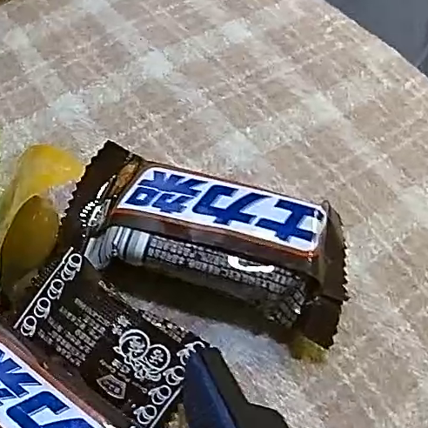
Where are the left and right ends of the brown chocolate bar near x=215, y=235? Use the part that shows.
x=74, y=187 and x=354, y=285

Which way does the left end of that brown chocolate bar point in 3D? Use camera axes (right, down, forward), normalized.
x=-0.94, y=-0.31, z=0.12

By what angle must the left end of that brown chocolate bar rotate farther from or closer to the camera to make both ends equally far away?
turn it closer to the camera by 6°

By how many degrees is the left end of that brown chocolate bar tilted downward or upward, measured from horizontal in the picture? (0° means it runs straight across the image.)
upward by 19°

